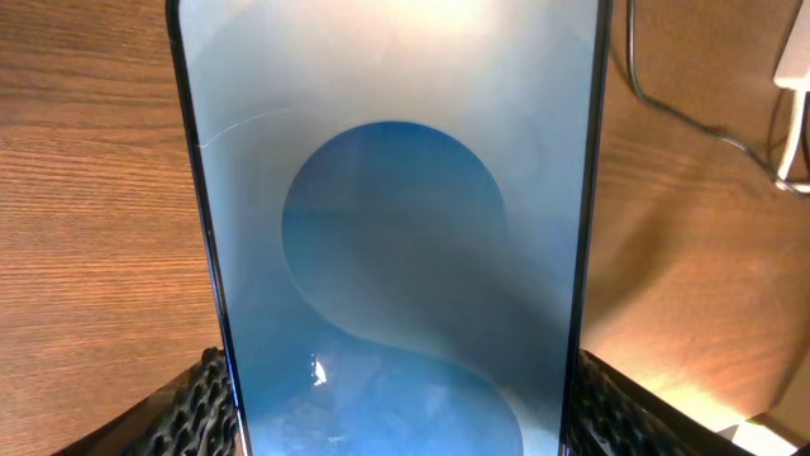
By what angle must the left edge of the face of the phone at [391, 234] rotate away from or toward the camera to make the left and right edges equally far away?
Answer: Turn it 2° toward the camera
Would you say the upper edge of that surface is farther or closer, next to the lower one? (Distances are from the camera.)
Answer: Closer
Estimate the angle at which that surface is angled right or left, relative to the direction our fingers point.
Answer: 0°
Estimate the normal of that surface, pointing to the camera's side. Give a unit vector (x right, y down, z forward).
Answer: [0.00, 0.27, -0.96]
